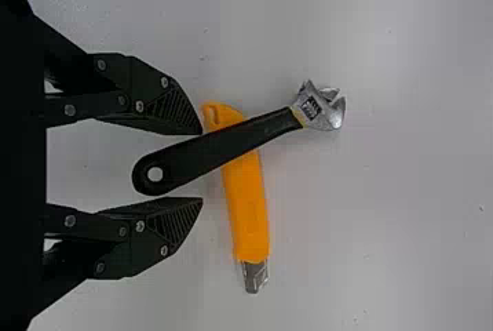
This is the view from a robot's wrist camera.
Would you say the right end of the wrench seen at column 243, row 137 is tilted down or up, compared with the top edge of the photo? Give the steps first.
Ends: right column 343, row 95; left column 133, row 183
Result: Up.
